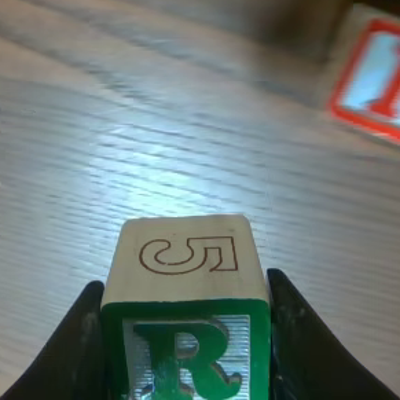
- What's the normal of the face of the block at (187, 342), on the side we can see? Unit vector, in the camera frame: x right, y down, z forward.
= x=0.04, y=0.36, z=-0.93
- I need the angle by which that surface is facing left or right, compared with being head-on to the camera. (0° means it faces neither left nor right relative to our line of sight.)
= 1° right
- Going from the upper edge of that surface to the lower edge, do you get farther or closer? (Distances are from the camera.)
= farther
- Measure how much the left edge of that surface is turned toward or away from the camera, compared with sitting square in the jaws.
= 1° away
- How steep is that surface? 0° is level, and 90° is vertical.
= 14°
